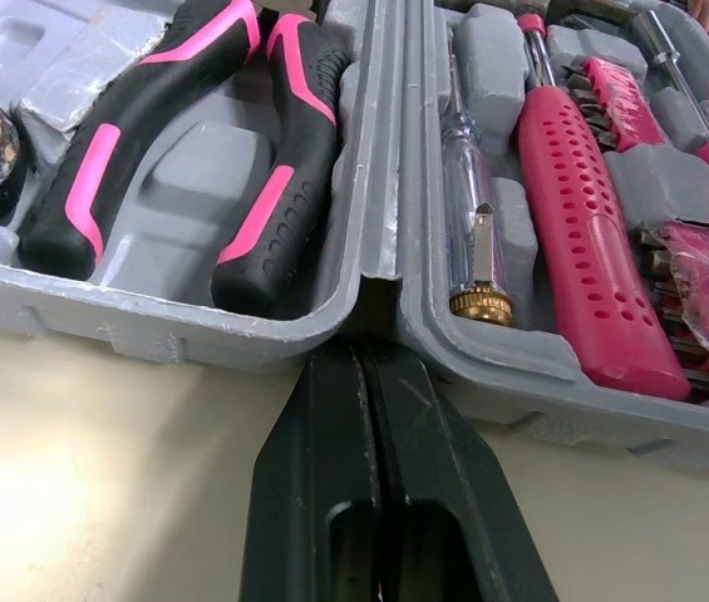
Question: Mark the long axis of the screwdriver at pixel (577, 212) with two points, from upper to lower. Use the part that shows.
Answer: (524, 15) and (627, 406)

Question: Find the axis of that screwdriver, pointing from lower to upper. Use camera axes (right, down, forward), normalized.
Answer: x=0.08, y=-0.80, z=0.59

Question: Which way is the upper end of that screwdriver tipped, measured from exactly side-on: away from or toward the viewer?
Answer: away

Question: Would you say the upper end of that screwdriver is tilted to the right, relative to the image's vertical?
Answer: no

